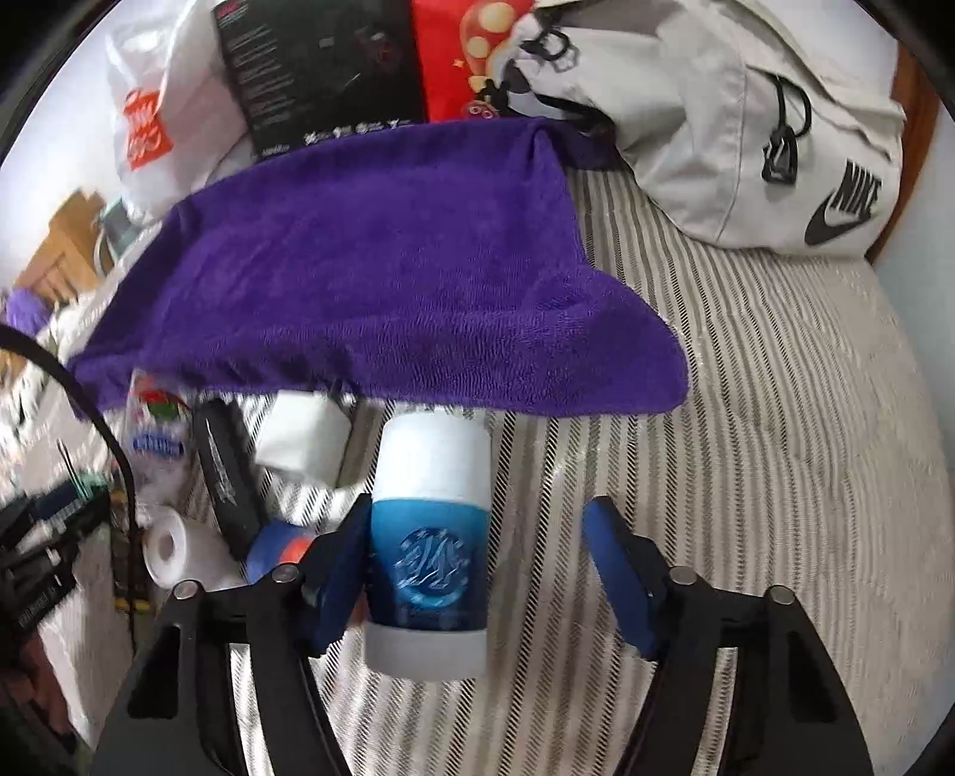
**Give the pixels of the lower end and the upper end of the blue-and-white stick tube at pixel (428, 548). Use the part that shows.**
(426, 681) and (435, 412)

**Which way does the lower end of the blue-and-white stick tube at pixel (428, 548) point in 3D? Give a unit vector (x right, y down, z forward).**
[-0.02, 0.88, -0.47]

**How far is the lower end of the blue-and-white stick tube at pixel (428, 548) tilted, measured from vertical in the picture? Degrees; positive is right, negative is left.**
-2

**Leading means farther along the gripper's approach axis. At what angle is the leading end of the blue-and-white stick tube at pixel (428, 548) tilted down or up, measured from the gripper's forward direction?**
Up by 50°

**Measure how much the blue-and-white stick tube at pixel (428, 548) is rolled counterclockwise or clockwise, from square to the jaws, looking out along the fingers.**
0°

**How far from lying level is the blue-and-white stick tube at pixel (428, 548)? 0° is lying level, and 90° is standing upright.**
2°

